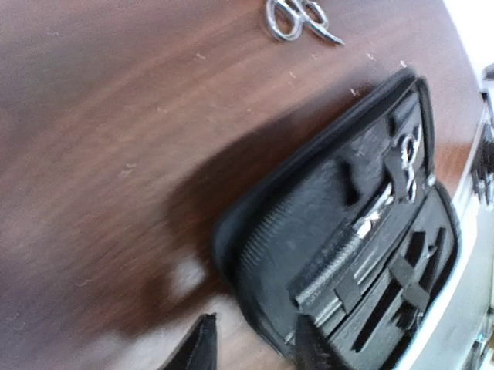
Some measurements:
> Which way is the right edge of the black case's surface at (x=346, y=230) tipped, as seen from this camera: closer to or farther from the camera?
farther from the camera
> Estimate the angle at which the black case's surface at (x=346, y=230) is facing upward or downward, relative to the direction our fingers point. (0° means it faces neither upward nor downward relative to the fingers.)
21° upward
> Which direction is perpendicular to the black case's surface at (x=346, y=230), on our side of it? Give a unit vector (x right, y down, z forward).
x=0.47, y=0.03, z=-0.88
